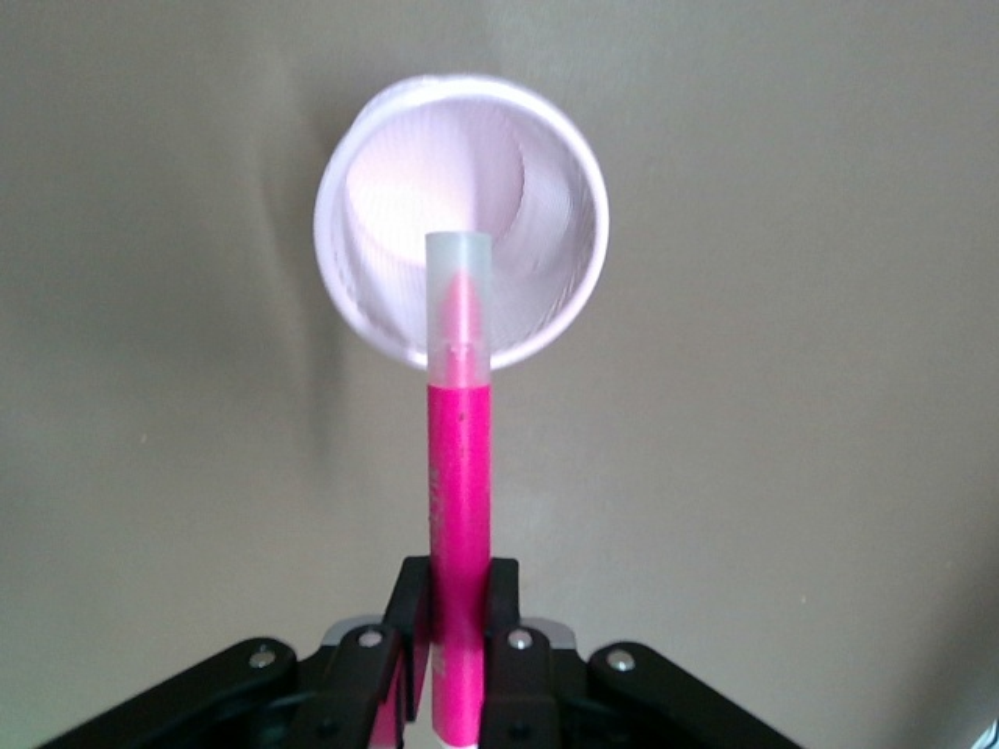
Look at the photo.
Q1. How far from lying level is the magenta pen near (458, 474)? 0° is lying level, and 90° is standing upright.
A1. 21°

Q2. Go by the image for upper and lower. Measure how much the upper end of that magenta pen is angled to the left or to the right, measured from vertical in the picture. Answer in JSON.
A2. {"direction": "none", "degrees": 0}

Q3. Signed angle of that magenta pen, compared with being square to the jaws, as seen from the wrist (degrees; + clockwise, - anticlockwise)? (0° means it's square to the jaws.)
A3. 1

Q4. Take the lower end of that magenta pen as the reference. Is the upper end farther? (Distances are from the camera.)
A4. No

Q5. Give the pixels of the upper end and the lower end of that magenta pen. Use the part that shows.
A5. (457, 232) and (460, 747)

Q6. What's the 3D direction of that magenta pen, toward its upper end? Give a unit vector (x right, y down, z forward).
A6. x=0.00, y=-1.00, z=-0.10

